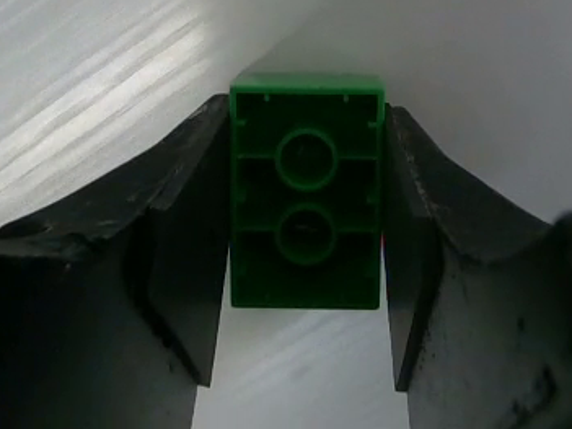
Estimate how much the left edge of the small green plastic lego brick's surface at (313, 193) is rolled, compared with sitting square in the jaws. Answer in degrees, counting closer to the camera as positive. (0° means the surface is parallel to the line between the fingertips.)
2
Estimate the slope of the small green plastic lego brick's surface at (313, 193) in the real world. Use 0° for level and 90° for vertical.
7°
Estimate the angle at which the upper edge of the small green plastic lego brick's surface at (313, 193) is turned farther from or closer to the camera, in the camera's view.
13° closer
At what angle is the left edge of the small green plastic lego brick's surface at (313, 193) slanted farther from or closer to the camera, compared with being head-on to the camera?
0°
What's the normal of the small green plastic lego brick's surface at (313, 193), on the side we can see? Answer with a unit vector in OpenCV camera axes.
(-0.04, 0.25, -0.97)
